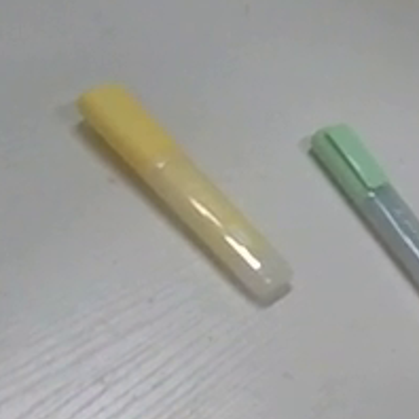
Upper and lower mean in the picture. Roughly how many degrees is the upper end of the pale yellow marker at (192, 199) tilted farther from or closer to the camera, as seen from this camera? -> 20 degrees farther
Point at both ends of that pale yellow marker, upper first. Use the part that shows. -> (90, 89) and (281, 295)
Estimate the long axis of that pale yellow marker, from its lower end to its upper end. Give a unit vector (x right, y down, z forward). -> x=-0.62, y=-0.71, z=0.32
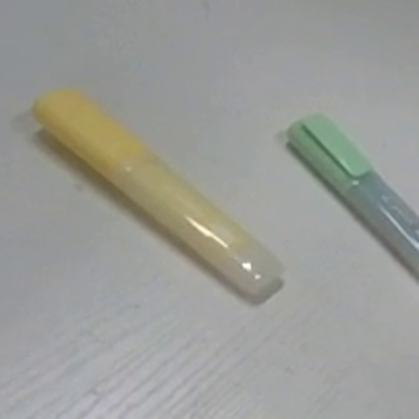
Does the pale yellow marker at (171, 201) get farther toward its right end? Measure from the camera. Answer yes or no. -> No
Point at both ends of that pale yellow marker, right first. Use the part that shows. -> (277, 289) and (43, 96)
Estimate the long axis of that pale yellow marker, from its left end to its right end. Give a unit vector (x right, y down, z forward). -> x=0.70, y=0.63, z=-0.34
